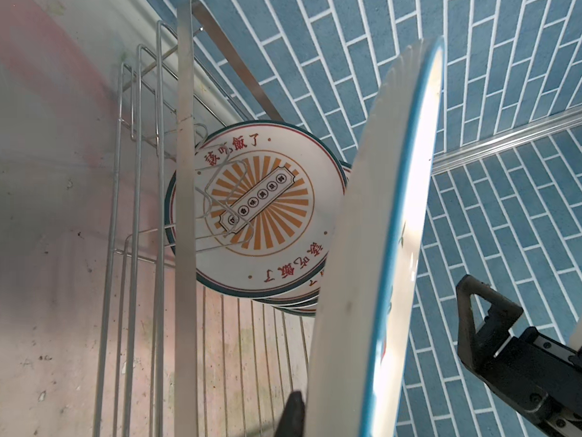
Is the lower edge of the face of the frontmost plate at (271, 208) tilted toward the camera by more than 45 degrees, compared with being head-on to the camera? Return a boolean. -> False
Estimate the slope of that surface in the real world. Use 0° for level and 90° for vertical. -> 69 degrees.
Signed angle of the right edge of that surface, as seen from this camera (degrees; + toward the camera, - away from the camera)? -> 7
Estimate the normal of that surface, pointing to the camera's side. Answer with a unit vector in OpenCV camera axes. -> [-0.05, -0.38, -0.92]
